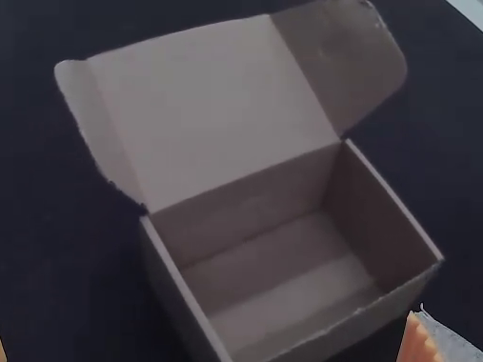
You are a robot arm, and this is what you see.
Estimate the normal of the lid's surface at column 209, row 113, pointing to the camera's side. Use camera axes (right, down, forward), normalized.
(0.28, -0.30, -0.91)
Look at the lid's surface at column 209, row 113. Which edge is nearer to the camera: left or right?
left
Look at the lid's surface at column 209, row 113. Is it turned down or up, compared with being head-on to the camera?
up
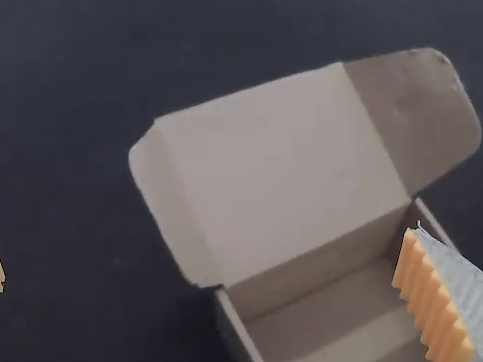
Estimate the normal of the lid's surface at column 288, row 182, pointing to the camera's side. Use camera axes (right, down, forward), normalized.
(0.20, -0.26, -0.94)
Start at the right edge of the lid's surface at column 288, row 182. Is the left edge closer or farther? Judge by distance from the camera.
closer
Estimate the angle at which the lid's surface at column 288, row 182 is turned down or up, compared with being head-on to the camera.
up by 16°
